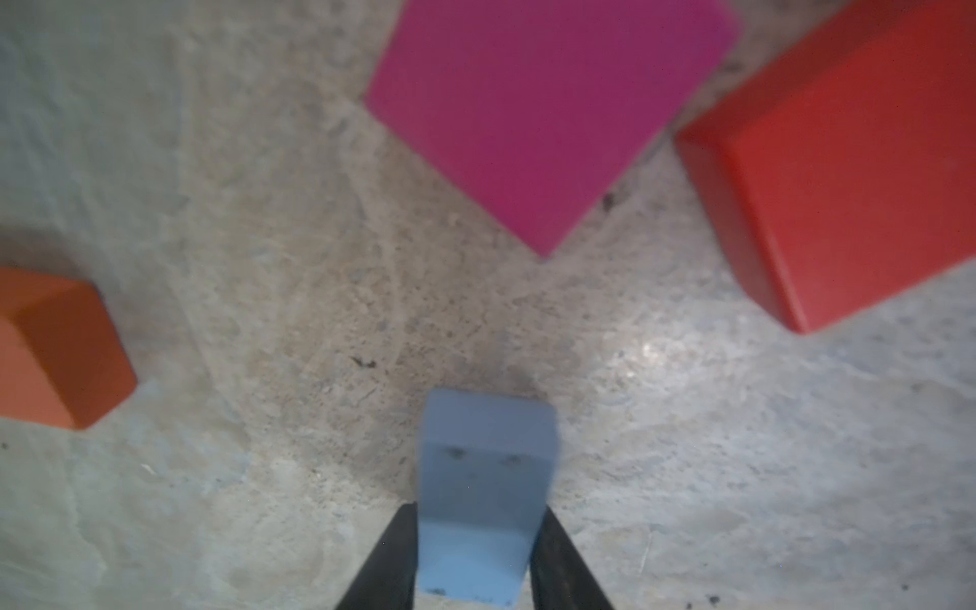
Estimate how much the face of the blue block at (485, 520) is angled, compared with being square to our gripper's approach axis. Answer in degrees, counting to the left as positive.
7
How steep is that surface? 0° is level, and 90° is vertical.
1 deg
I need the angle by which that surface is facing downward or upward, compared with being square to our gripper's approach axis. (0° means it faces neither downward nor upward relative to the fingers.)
down by 3 deg
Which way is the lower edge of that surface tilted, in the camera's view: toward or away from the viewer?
away
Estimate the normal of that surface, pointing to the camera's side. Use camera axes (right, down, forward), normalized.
x=-0.06, y=0.44, z=-0.90
